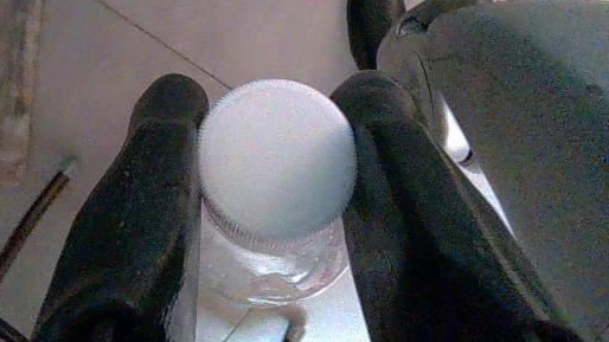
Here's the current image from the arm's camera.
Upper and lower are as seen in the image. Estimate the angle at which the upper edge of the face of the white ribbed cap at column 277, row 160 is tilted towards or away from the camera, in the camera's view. Away by 10 degrees.
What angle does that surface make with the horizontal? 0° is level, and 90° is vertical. 33 degrees.
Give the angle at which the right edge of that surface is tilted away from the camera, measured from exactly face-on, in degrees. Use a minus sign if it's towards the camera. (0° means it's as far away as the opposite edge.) 3
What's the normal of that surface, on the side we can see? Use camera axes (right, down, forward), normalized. x=0.10, y=-0.16, z=-0.98
